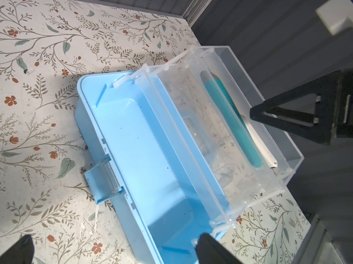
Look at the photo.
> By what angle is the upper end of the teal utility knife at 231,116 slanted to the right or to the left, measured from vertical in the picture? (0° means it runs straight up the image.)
left by 29 deg
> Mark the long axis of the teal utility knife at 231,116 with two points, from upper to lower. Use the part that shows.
205,69 and 259,167
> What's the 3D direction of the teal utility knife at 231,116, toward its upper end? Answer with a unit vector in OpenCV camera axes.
(-0.47, -0.88, 0.02)
